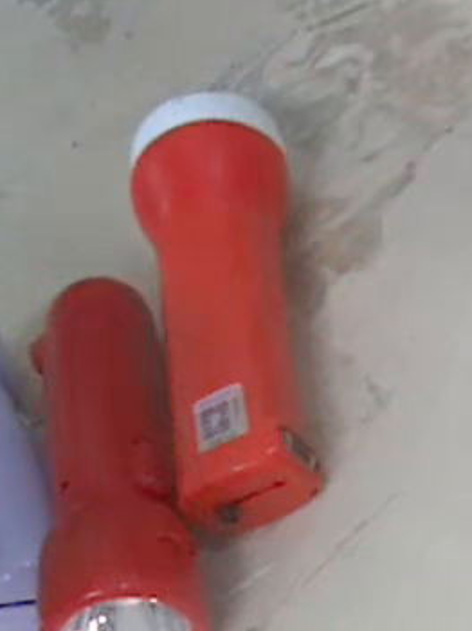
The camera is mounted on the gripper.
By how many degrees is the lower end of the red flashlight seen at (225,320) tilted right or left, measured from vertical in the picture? 6° right
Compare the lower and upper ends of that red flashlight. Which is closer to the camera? The lower end
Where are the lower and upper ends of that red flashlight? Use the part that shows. (245,528) and (203,93)
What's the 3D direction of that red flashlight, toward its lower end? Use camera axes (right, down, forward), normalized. [0.08, 0.81, -0.58]
